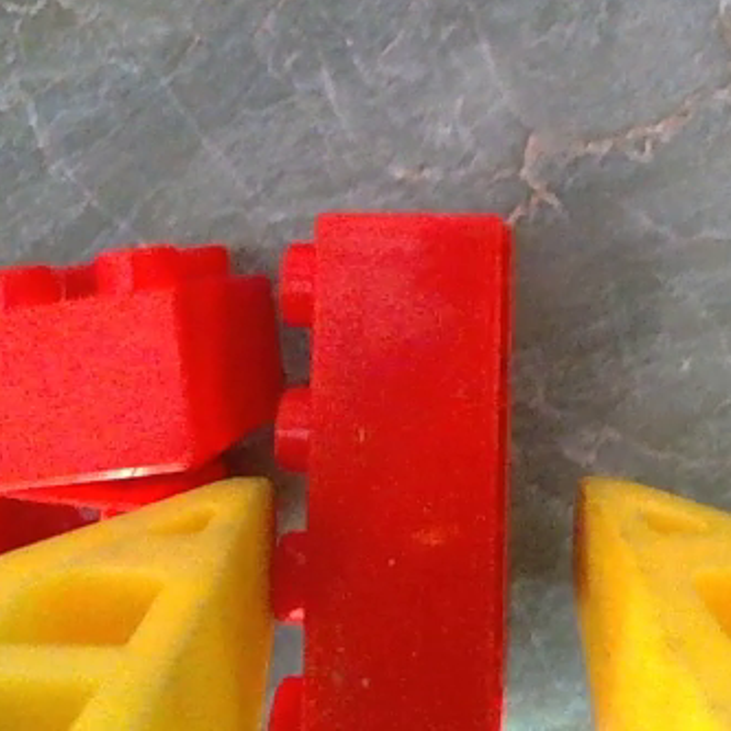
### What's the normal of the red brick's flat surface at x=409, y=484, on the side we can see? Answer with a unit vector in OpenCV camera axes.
x=-0.22, y=0.14, z=-0.96

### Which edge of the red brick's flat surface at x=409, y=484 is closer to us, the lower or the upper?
Upper

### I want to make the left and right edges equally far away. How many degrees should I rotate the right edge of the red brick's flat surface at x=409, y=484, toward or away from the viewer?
Turn it 10° away from the viewer

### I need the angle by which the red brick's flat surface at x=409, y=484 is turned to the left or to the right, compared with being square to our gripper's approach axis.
10° left

